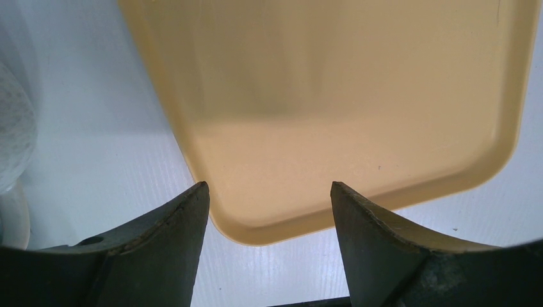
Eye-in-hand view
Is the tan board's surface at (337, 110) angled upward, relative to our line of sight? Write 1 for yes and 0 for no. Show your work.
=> Normal (right, down, forward): x=0.10, y=0.42, z=-0.90
Result: 0
